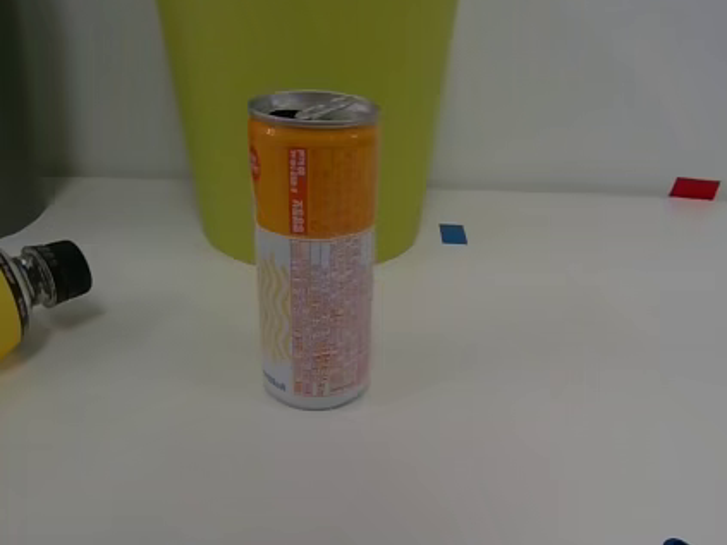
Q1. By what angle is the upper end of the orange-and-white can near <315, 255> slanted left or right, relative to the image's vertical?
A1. 1 degree left.

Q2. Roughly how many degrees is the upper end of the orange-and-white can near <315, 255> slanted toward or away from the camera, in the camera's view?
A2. 26 degrees toward.

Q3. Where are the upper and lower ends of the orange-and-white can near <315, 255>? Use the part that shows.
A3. <314, 91> and <317, 408>

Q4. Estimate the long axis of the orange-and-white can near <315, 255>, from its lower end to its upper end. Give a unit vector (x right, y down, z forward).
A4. x=0.03, y=-0.90, z=-0.44

